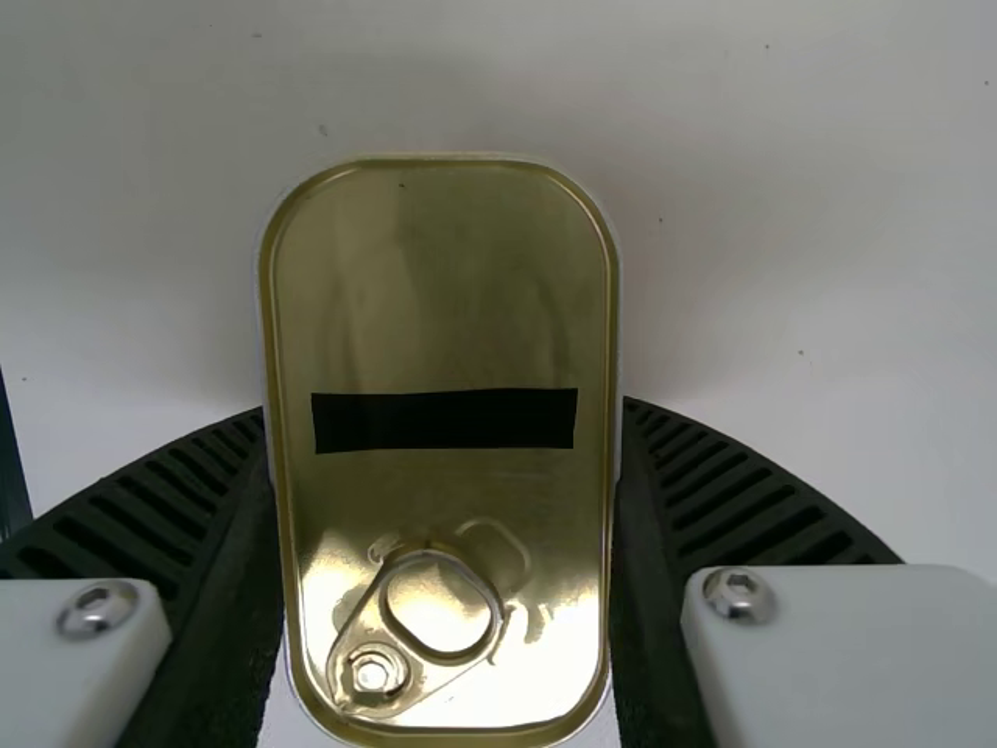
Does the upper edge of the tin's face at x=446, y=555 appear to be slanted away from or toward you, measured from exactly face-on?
Toward me.
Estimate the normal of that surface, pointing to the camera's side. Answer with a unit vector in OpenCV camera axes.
x=0.01, y=0.15, z=-0.99
